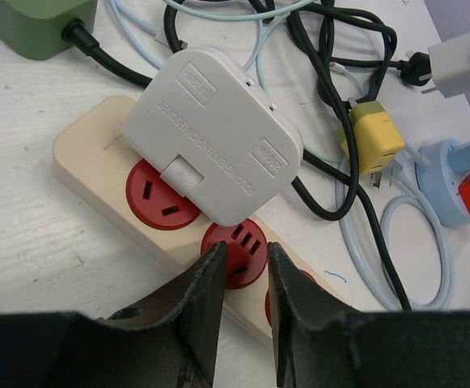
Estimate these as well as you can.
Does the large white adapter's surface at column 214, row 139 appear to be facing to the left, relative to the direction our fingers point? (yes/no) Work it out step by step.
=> Normal (right, down, forward): x=-0.22, y=0.40, z=-0.89
Fingers: x=0.05, y=-0.74, z=0.67
Result: Yes.
